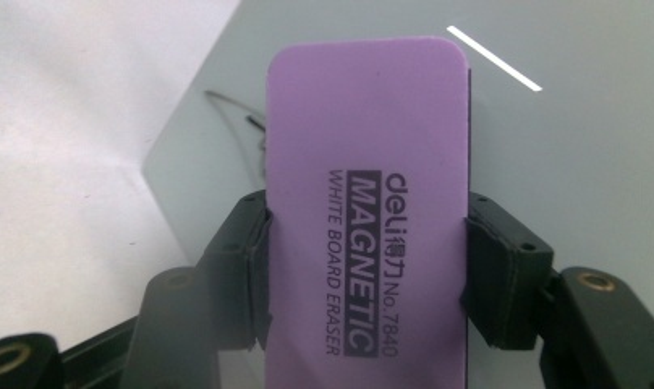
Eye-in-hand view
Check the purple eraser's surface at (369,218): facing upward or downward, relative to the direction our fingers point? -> Upward
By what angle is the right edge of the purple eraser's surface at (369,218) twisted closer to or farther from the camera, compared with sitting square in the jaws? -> Closer to the camera by 7 degrees
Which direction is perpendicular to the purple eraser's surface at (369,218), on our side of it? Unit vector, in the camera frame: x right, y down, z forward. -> x=-0.12, y=-0.03, z=-0.99
